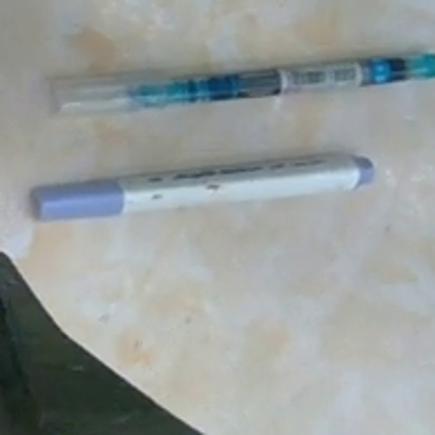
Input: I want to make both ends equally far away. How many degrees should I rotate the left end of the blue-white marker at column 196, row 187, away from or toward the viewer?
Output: turn it away from the viewer by 16°
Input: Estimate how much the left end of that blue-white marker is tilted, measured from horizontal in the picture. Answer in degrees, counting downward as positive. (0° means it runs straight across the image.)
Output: 7
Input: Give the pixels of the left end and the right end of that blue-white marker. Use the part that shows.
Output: column 33, row 206 and column 373, row 167
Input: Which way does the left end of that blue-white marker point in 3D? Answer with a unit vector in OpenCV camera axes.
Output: [-0.95, 0.12, -0.28]
